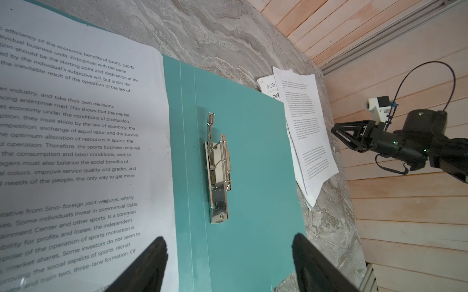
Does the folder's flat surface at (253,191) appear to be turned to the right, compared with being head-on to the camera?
Yes
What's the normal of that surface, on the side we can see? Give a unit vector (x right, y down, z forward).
(0.66, -0.23, -0.72)
